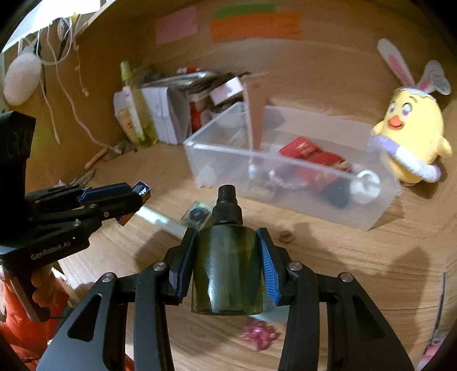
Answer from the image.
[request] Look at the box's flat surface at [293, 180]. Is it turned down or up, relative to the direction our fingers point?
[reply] Down
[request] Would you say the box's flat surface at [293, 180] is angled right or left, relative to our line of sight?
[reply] Left
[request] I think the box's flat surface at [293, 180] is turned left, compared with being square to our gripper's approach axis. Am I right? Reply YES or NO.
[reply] YES
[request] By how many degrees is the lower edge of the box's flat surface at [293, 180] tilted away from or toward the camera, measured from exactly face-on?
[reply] 43° away
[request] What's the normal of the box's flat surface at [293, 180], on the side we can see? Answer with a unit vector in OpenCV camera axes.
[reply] (-0.43, 0.69, -0.58)
